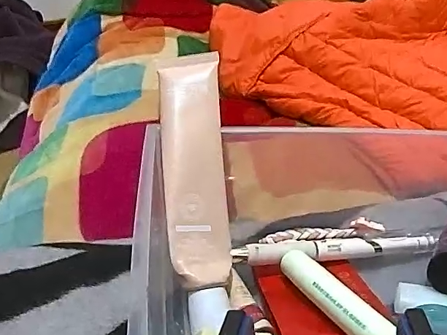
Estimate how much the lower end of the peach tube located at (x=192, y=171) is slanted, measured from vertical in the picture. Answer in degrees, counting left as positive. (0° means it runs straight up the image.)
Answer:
-3
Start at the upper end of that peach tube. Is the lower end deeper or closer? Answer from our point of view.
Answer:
Closer
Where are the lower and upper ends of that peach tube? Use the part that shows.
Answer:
(x=201, y=287) and (x=190, y=54)
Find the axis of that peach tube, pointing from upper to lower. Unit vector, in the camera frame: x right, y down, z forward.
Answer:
x=0.07, y=0.93, z=-0.35
